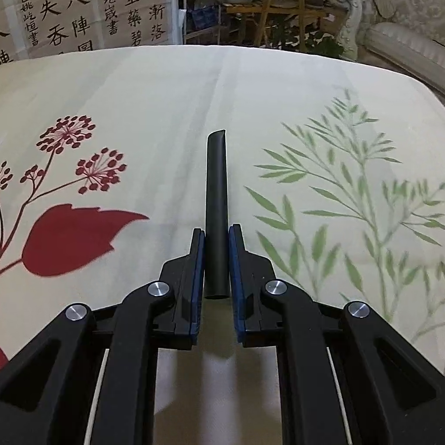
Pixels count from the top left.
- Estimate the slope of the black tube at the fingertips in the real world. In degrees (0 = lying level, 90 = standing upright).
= 1°
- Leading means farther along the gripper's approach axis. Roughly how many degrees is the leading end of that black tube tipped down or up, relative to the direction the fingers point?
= 31° up
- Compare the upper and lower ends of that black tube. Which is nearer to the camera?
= the lower end
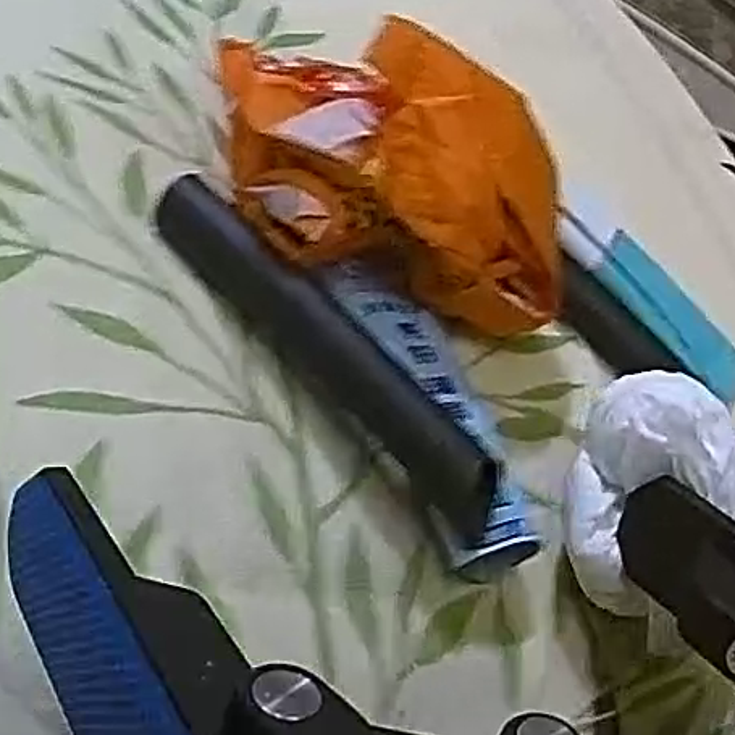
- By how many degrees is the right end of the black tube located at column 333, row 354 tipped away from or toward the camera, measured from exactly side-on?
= 22° toward the camera
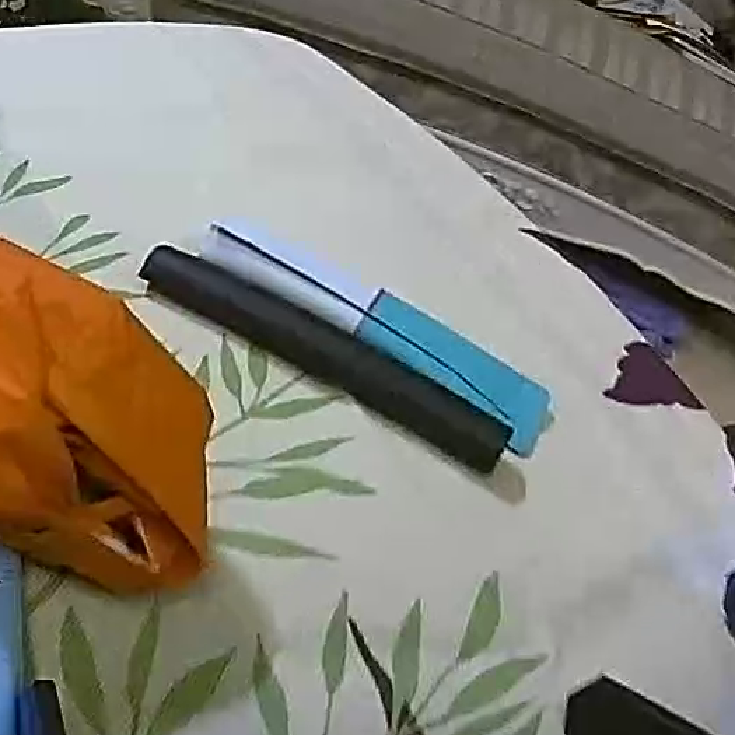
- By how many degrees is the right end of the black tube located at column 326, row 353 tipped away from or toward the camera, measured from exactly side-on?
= 12° toward the camera
